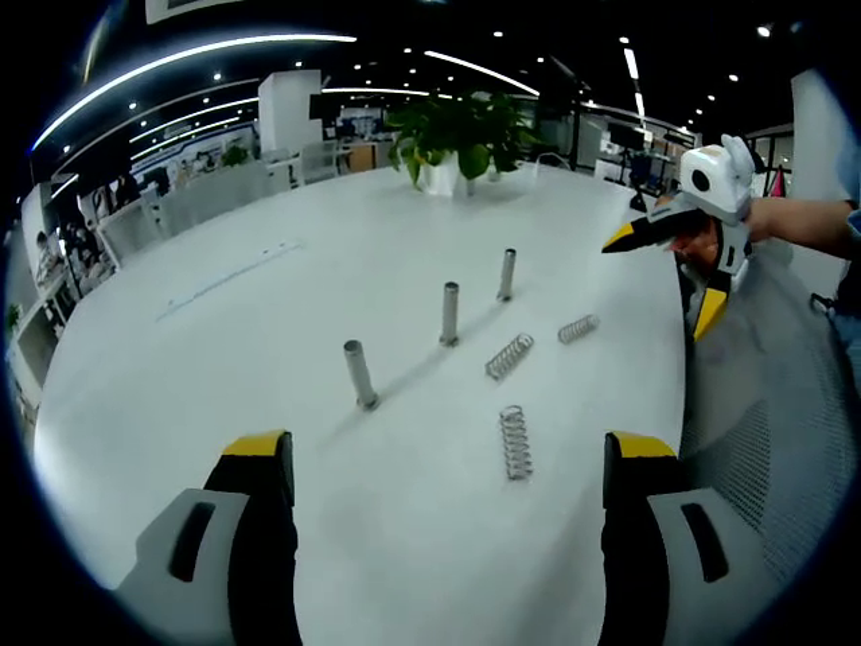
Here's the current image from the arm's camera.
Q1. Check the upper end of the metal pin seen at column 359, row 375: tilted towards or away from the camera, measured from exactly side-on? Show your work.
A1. Ends: upper column 349, row 340; lower column 370, row 410
Axis, lower to upper (right, down, forward): [-0.02, -0.78, -0.62]
Result: towards

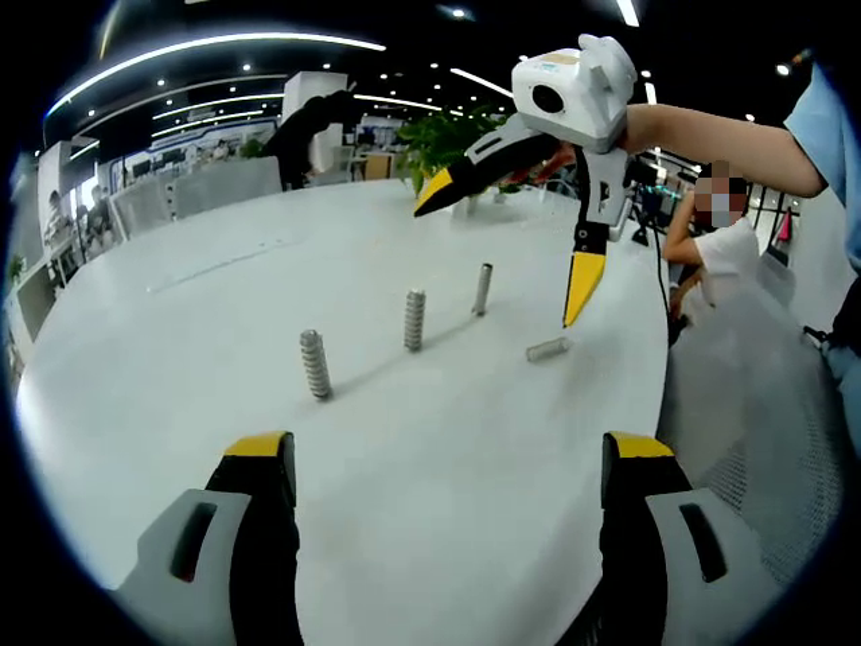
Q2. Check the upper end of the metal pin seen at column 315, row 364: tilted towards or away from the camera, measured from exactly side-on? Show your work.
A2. Ends: upper column 308, row 330; lower column 323, row 398
Axis, lower to upper (right, down, forward): [0.10, -0.82, -0.57]
Result: towards

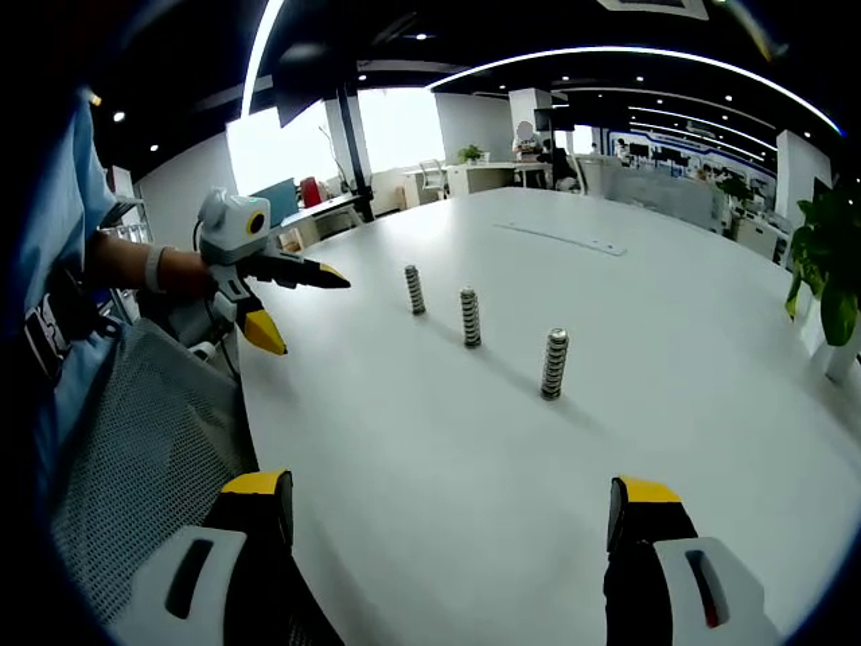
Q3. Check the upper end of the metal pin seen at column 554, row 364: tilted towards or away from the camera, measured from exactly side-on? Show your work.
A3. Ends: upper column 559, row 328; lower column 548, row 399
Axis, lower to upper (right, down, forward): [-0.15, -0.85, -0.51]
Result: towards

